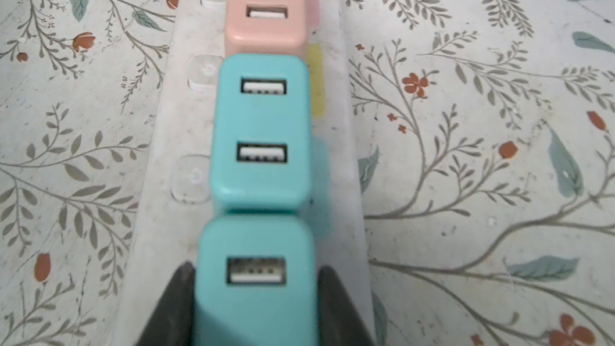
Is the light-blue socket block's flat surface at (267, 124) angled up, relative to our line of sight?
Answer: Yes.
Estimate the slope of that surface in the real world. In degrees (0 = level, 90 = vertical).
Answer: 1 degree.
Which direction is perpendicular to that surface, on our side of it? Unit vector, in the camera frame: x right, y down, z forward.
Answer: x=0.12, y=-0.33, z=-0.94
